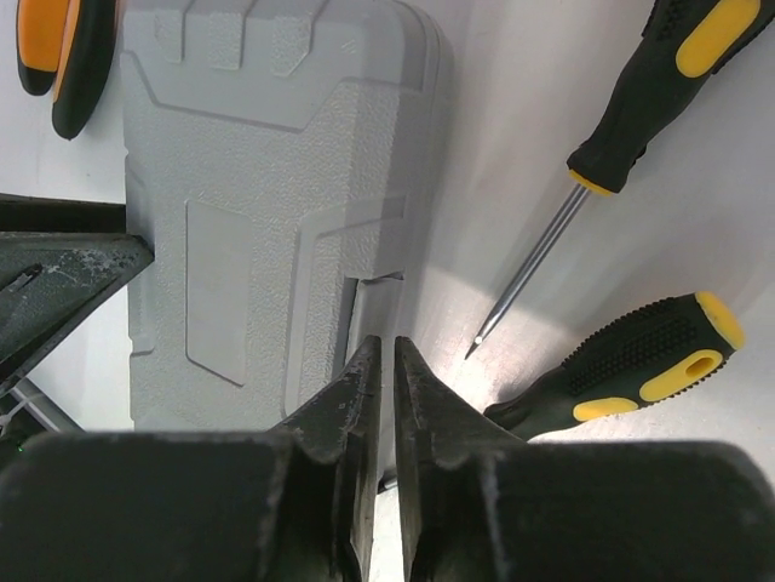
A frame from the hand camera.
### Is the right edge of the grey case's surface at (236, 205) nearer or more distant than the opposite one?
Nearer

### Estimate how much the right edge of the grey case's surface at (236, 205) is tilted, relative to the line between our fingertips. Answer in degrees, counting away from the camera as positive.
-27

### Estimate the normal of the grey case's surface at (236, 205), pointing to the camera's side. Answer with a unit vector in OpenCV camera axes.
(-0.46, 0.23, -0.86)

